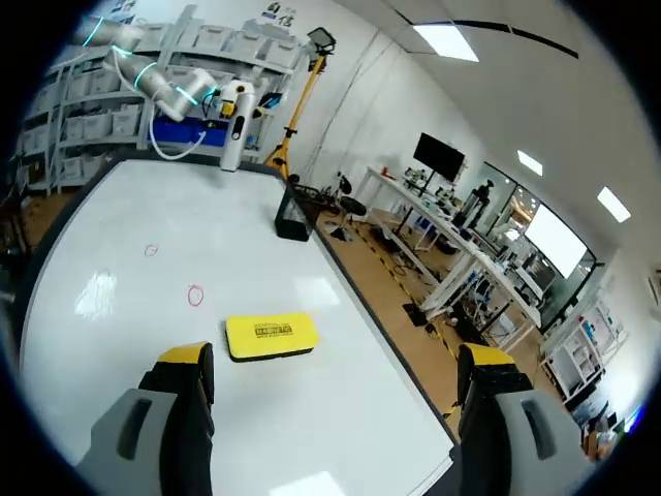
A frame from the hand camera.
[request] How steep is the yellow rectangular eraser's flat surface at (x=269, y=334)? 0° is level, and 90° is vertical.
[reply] 1 degree.
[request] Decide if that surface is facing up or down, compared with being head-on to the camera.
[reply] Up.
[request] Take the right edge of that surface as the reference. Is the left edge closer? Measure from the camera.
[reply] Yep.
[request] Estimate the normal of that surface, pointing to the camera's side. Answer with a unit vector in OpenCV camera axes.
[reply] x=0.38, y=-0.77, z=-0.51
